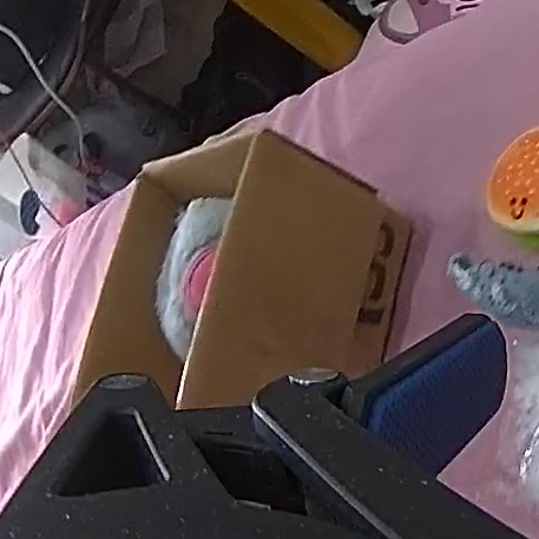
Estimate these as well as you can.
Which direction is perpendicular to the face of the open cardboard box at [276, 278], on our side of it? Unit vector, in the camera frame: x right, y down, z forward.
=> x=0.43, y=-0.10, z=-0.90
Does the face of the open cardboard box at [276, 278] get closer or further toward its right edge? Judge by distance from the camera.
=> Further.
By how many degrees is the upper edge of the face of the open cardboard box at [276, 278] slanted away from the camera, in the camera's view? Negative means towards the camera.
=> 6
